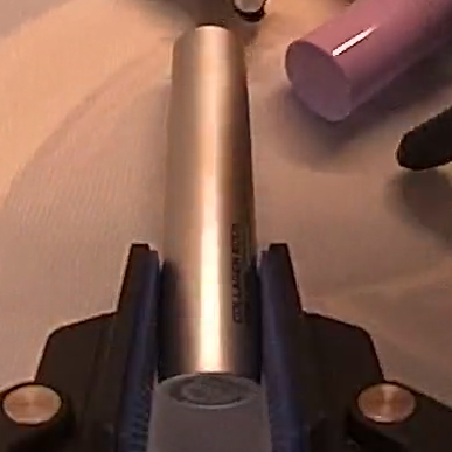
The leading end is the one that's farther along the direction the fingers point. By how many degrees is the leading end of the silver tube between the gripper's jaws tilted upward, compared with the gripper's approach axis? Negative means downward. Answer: 29
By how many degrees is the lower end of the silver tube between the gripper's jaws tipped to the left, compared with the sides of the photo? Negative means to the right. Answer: -1
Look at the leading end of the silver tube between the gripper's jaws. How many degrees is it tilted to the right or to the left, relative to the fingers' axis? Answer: 0 deg
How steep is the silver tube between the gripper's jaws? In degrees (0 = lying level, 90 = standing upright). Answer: 12 deg
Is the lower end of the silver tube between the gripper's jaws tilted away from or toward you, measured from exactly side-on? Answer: toward
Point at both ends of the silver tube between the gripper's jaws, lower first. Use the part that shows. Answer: x=210, y=378 and x=207, y=25
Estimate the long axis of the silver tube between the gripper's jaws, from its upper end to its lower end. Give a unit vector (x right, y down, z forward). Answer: [0.02, 0.82, -0.58]
